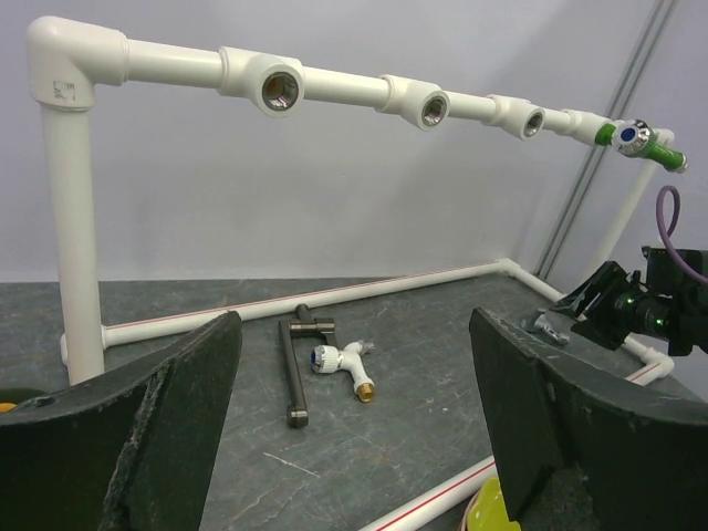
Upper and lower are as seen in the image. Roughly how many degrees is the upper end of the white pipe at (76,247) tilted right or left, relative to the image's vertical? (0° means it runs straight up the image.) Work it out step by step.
Ends: upper (65,107); lower (88,381)
Result: 5° left.
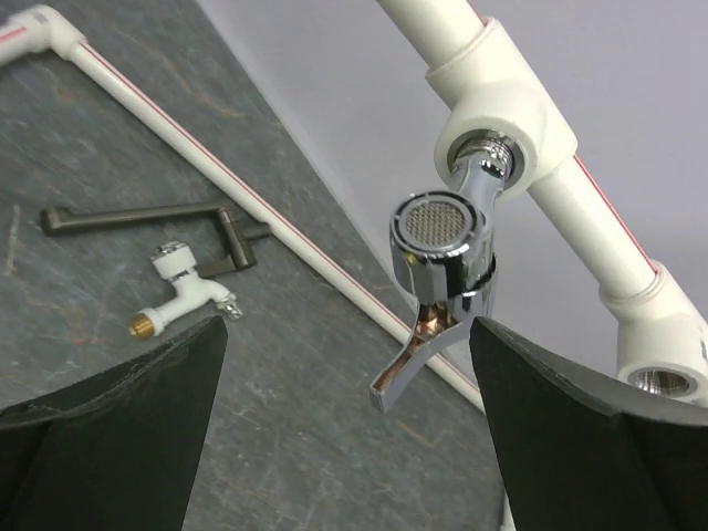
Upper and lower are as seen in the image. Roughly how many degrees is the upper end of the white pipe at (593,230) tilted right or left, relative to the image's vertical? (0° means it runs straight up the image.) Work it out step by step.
Ends: upper (551,171); lower (639,293)
Result: 36° left.
